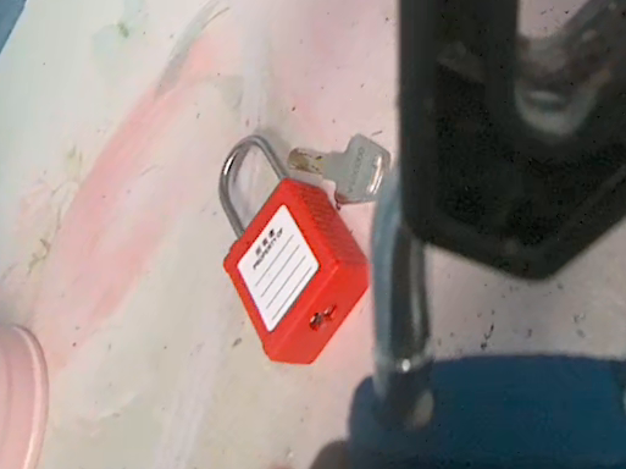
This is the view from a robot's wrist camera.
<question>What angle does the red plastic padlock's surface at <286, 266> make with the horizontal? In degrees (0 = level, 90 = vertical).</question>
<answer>1°</answer>
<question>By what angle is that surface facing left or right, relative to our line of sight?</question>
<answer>Left by 47°</answer>
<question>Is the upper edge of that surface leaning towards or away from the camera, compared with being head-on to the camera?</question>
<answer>Away</answer>
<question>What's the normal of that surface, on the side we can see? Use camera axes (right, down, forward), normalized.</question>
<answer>(-0.71, -0.19, -0.68)</answer>
